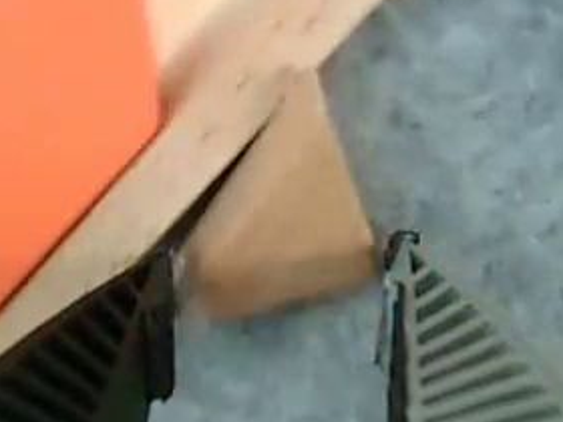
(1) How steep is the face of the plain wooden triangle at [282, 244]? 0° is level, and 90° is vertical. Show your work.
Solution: Normal (right, down, forward): x=0.15, y=0.69, z=-0.71
Up: x=0.07, y=0.52, z=-0.85
Result: 14°
